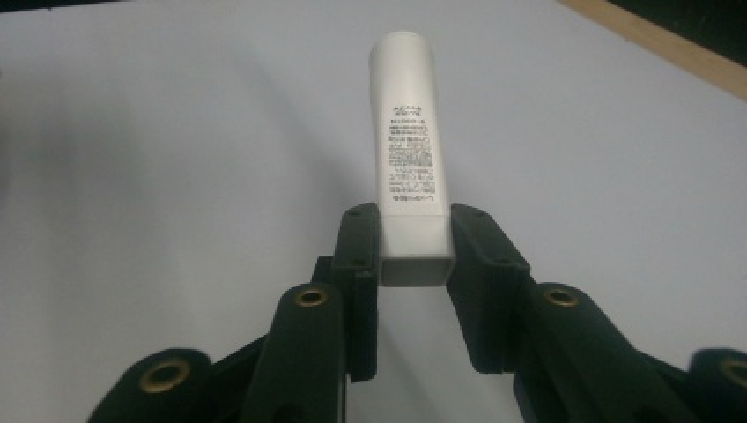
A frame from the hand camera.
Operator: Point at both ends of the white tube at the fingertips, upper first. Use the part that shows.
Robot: (398, 32) and (419, 286)
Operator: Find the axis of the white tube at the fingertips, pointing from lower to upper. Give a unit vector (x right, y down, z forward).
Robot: [-0.02, -0.85, 0.52]
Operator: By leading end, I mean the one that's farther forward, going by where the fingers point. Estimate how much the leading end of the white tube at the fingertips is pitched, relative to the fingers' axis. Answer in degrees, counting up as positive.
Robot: 41
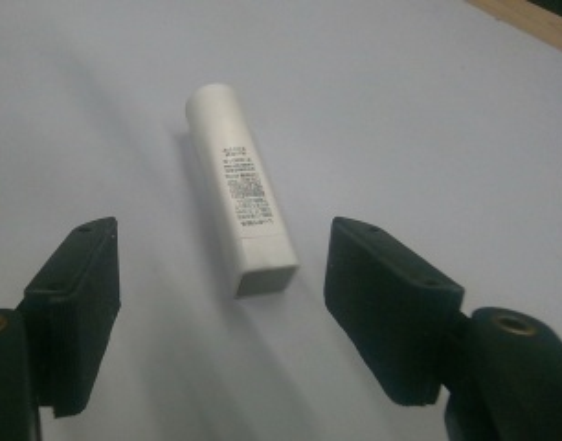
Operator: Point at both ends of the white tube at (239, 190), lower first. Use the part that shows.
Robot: (276, 292) and (201, 87)
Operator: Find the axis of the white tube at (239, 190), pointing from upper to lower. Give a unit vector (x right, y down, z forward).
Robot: [0.33, 0.80, -0.50]
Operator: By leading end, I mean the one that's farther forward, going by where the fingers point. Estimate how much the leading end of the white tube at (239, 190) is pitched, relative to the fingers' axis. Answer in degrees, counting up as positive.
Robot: 37
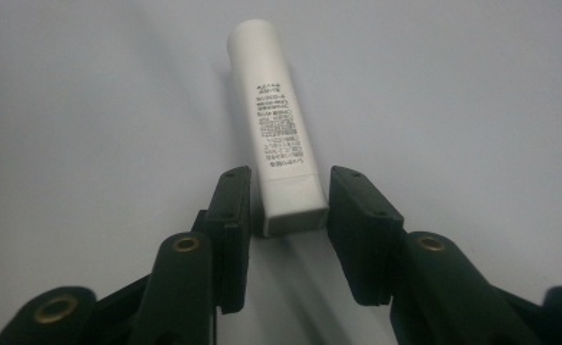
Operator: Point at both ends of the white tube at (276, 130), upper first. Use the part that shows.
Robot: (249, 20) and (301, 232)
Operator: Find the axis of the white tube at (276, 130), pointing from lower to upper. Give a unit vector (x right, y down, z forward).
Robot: [-0.20, -0.86, 0.47]
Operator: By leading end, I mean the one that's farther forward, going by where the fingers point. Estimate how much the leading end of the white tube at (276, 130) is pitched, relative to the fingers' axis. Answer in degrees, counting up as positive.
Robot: 43
